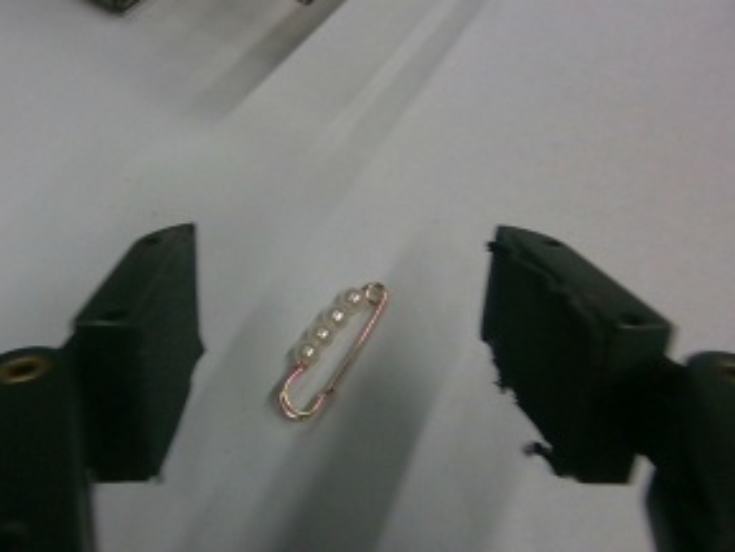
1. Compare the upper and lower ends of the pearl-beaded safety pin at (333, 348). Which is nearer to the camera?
Lower
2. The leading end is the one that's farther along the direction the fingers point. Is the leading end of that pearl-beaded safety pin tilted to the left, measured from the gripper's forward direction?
Nope
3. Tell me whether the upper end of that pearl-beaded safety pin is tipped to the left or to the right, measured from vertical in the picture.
Right
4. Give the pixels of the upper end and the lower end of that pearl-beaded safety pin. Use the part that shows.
(377, 281) and (287, 417)
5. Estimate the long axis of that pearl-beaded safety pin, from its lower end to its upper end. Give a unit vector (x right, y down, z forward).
x=0.48, y=-0.72, z=0.50
